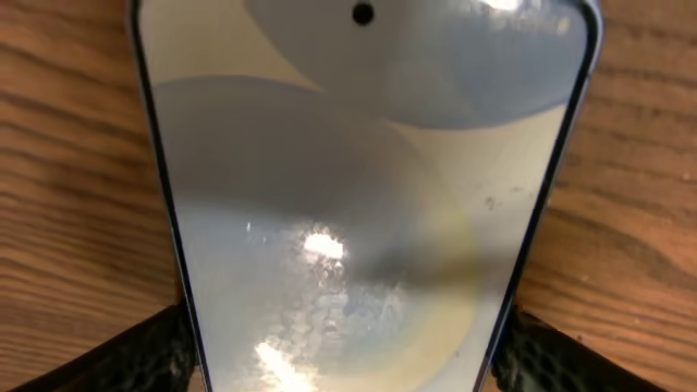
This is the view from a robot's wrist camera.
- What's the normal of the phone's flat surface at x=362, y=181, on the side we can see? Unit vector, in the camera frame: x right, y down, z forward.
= x=0.00, y=0.43, z=-0.90
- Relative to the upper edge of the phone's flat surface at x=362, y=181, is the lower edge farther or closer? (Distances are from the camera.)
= farther
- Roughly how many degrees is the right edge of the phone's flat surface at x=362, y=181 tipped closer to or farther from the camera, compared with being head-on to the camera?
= farther by 2°
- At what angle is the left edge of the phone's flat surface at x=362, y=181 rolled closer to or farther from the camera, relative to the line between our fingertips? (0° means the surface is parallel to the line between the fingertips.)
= 0°
